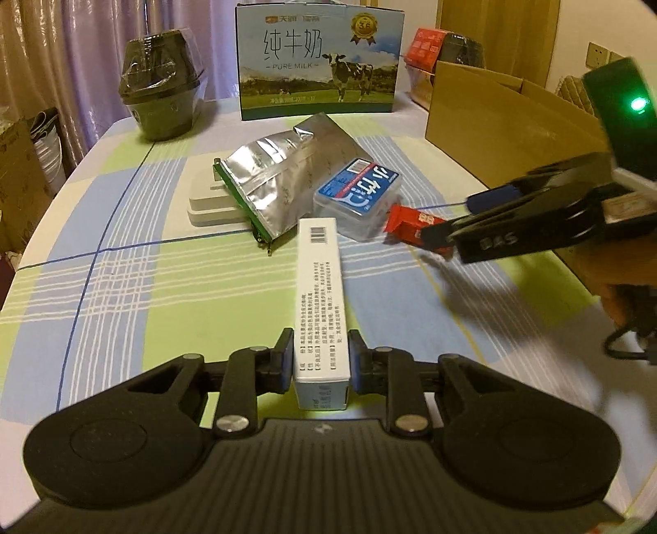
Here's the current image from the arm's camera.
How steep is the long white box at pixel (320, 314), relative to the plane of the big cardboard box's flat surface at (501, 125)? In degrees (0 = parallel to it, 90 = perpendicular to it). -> 17°.
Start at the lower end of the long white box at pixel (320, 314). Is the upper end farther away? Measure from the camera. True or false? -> True.
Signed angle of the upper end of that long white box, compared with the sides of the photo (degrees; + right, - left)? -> -2
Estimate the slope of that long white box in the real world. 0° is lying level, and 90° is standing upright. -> 3°.
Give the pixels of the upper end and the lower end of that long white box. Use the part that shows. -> (317, 217) and (323, 410)
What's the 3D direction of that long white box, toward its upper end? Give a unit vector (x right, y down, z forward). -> (-0.04, -0.69, 0.72)
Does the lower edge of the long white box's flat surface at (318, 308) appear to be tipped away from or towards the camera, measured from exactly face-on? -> Towards the camera.
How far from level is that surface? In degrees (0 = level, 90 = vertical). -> 5°.
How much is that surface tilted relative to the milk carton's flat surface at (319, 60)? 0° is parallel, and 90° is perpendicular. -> 86°.
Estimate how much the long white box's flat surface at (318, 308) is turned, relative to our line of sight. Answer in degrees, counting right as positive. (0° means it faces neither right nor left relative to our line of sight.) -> -2
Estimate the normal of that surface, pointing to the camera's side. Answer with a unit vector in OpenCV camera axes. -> (-0.01, -0.73, -0.68)
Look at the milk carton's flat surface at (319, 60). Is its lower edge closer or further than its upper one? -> Further.
